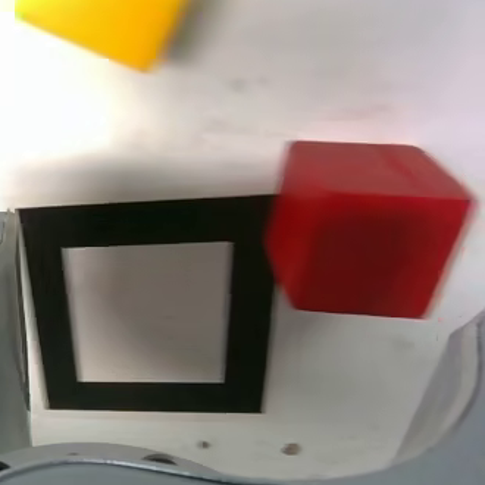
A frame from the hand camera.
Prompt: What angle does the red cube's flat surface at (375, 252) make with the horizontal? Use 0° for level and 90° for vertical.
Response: 2°

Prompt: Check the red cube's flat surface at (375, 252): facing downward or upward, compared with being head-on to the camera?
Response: downward

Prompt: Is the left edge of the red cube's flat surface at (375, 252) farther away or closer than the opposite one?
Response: closer

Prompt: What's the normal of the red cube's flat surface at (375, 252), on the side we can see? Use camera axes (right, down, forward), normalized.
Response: x=0.12, y=0.48, z=-0.87

